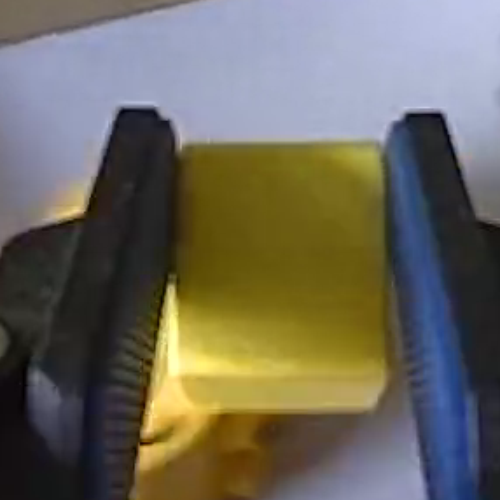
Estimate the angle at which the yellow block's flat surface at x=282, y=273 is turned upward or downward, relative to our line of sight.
Down by 1 deg.
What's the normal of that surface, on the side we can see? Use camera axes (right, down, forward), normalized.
(-0.01, -0.01, -1.00)
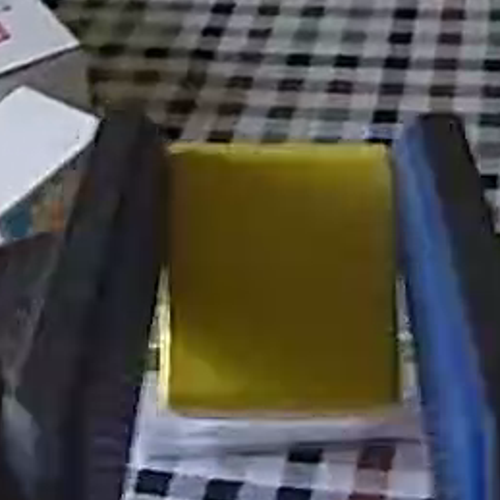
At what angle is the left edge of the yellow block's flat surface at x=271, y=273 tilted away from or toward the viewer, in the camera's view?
Away by 1 deg.
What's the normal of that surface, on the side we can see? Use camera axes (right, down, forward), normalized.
(-0.04, 0.09, -0.99)
